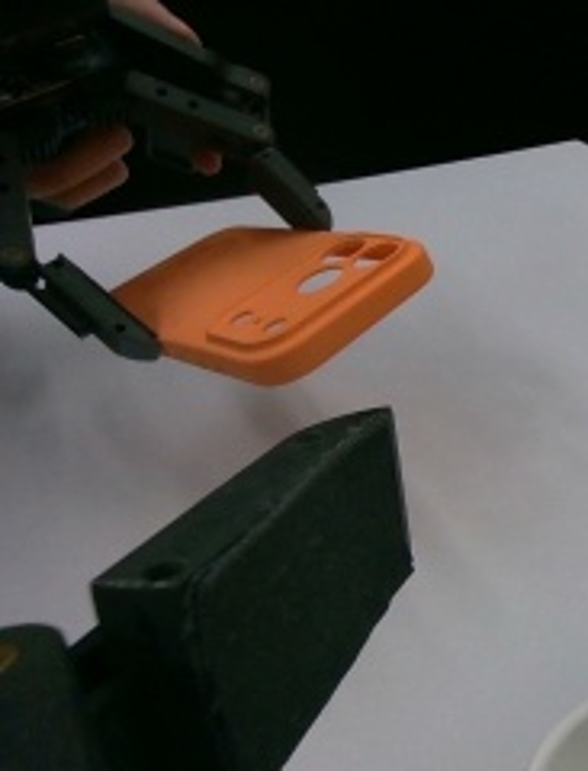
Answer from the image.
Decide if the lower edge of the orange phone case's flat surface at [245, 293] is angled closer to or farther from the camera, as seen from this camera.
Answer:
Closer.
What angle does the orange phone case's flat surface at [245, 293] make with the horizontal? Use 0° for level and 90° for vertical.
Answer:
16 degrees.
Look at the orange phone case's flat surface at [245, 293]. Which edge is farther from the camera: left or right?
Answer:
Left.
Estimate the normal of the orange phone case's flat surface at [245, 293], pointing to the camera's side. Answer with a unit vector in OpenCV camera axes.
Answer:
[-0.49, -0.75, -0.44]
